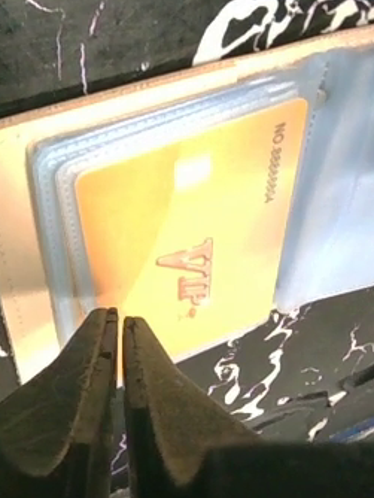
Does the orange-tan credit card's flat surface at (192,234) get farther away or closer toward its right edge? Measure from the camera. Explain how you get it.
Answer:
Normal (right, down, forward): [0.44, 0.67, -0.60]
Result: farther away
